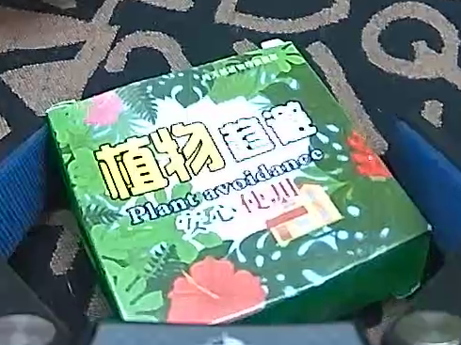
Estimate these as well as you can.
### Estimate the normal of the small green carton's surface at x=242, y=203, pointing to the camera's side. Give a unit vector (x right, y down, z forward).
(-0.02, -0.54, -0.84)

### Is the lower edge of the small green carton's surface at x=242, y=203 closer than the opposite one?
Yes.

